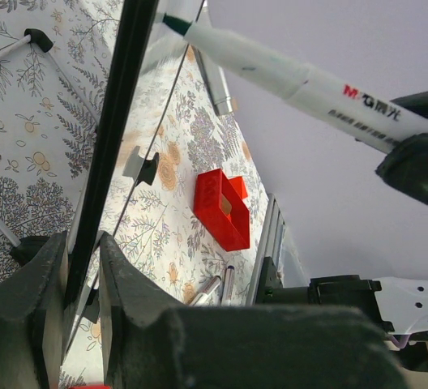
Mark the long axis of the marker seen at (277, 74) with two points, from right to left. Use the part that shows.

(413, 143) and (164, 16)

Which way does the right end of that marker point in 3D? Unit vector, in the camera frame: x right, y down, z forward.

[0.84, 0.47, 0.26]

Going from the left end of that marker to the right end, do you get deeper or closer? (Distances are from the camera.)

deeper

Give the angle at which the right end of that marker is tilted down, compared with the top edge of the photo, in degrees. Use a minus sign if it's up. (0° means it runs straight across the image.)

27

